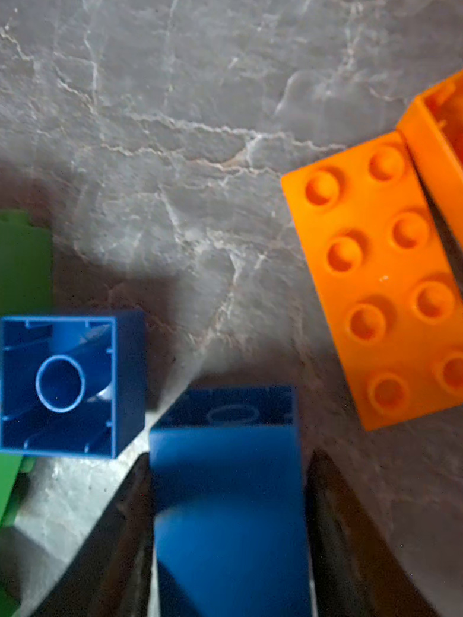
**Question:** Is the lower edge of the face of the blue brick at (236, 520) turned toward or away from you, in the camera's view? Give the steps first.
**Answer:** Normal (right, down, forward): x=-0.11, y=0.07, z=-0.99
Result: away

